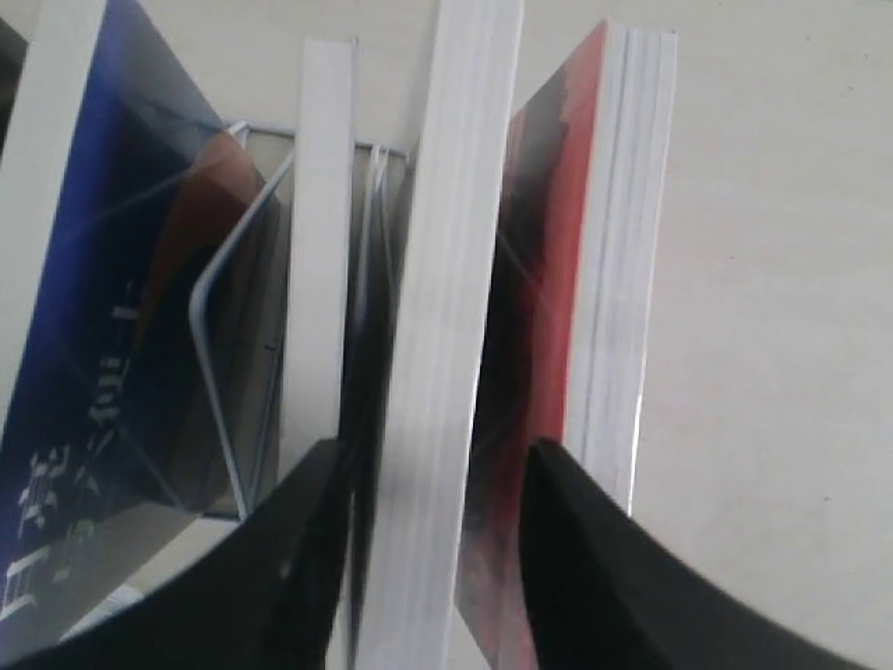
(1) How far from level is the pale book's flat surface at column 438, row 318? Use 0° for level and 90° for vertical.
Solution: 1°.
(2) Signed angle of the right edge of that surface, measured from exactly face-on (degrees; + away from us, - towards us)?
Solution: 6
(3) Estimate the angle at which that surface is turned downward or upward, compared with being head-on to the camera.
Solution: Up by 4°.
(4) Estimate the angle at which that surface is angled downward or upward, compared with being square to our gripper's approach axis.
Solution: Up by 26°.
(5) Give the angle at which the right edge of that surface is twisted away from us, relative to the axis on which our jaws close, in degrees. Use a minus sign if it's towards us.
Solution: 5
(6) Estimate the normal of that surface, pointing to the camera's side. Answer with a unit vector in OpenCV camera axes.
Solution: x=0.12, y=-0.04, z=-0.99
